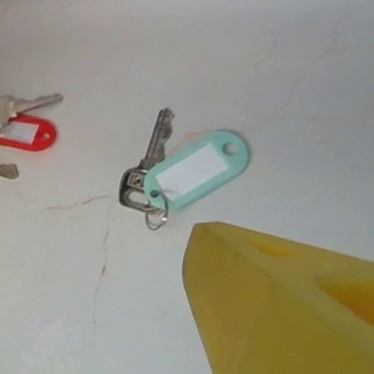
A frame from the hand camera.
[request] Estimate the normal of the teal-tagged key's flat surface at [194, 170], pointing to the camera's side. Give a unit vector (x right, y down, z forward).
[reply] (-0.24, -0.25, -0.94)
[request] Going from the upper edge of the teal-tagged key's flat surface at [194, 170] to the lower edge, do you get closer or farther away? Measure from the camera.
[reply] closer
